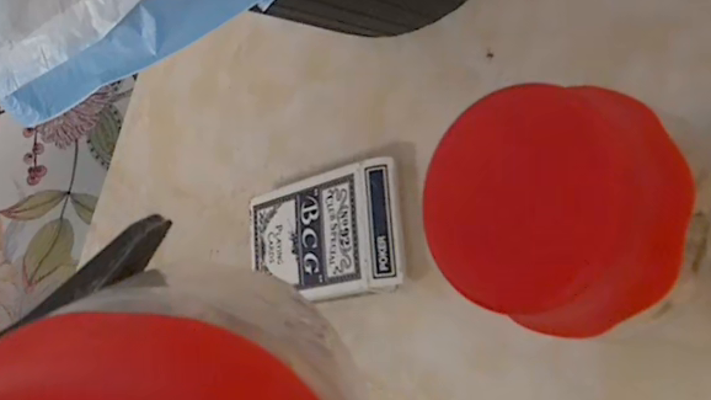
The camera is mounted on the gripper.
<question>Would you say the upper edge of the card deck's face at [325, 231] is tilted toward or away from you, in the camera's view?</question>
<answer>away</answer>
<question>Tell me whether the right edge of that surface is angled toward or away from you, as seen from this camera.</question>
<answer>toward</answer>
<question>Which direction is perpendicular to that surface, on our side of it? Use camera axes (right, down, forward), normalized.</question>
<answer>[-0.65, -0.14, -0.74]</answer>
